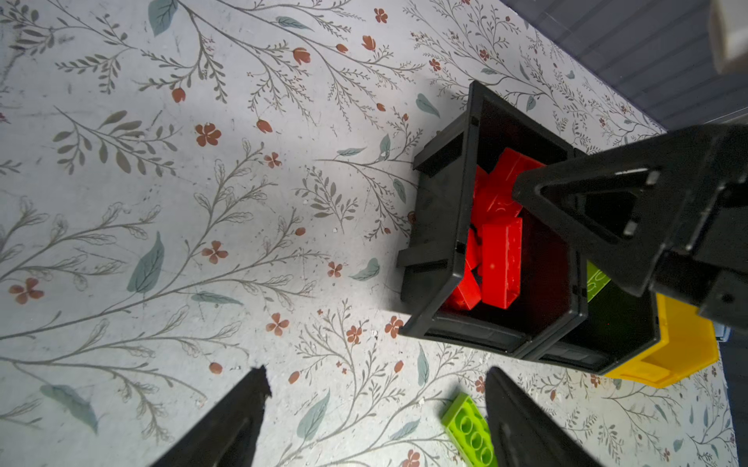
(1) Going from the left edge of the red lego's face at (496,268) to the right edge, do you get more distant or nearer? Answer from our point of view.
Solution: Nearer.
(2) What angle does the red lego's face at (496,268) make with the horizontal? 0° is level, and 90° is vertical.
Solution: 66 deg.
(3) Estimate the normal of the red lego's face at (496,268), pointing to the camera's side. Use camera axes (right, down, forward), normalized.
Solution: [-0.65, 0.03, -0.76]
